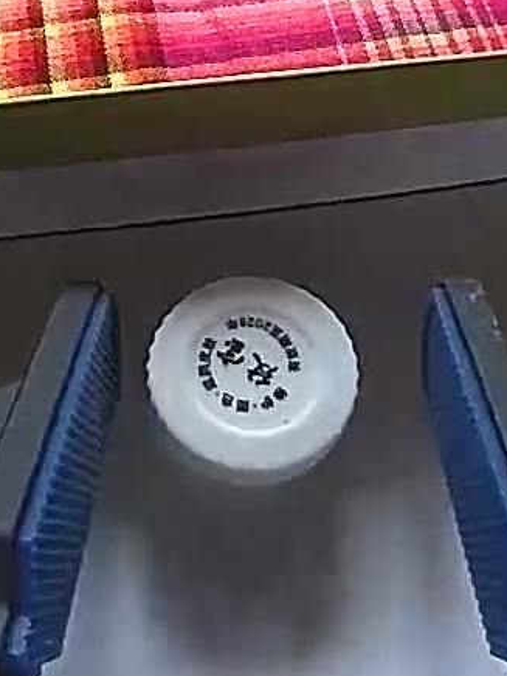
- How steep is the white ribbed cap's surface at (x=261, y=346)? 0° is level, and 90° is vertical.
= 1°
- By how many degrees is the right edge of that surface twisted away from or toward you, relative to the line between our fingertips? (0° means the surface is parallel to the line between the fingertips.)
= Away from me by 5°
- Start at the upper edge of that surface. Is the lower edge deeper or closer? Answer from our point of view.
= Closer
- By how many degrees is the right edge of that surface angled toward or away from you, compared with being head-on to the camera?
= Away from me by 6°
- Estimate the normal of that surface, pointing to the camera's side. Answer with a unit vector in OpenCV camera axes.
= x=0.09, y=-0.33, z=-0.94
